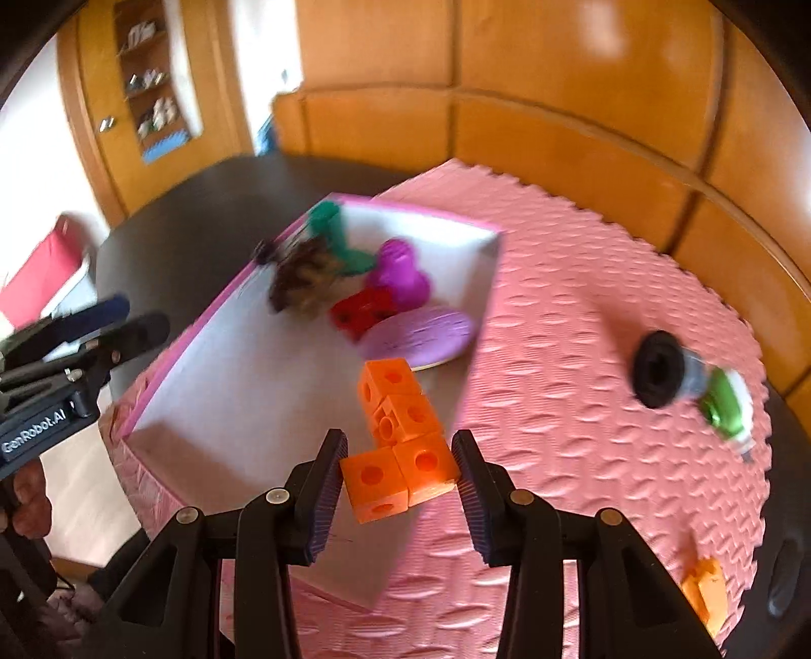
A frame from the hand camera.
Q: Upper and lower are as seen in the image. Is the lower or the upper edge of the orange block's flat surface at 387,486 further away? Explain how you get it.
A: Normal (right, down, forward): x=0.02, y=-0.62, z=-0.79
Result: Upper.
